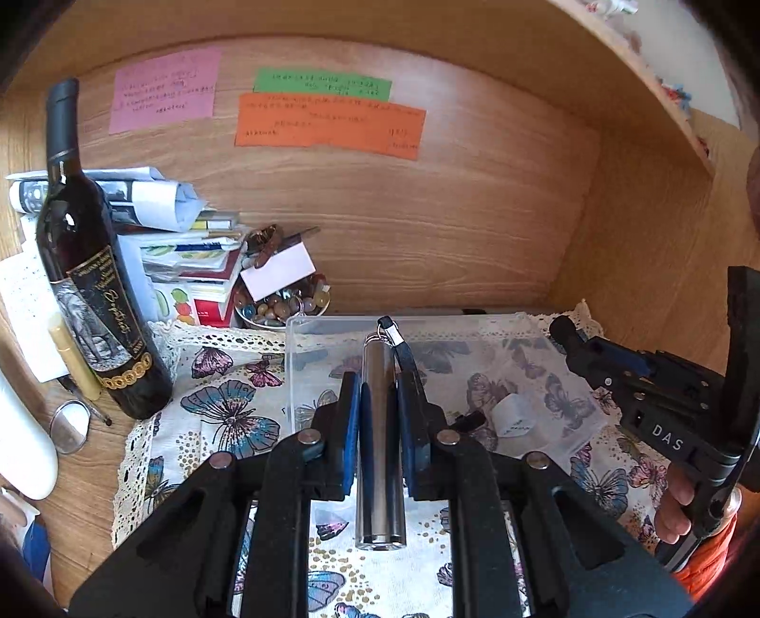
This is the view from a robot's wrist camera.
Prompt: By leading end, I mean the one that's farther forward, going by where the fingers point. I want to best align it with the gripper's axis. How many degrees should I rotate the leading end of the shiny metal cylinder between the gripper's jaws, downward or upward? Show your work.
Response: Ends: upper column 380, row 333; lower column 378, row 550
Axis, lower to upper (right, down, forward): x=0.01, y=-0.61, z=0.79
Fingers: x=-0.01, y=-0.27, z=0.96
Result: Turn it downward by 22°.

